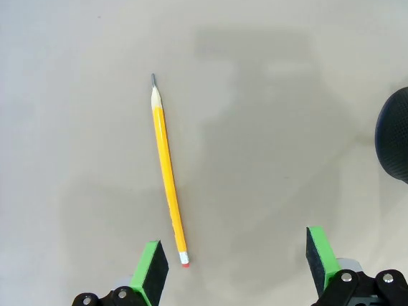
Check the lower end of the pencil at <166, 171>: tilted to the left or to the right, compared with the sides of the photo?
Right

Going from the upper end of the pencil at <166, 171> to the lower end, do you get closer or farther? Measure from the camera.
Farther

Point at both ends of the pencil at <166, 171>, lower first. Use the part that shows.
<186, 267> and <153, 74>

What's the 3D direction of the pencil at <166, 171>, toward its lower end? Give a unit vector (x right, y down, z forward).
x=0.12, y=0.97, z=0.23

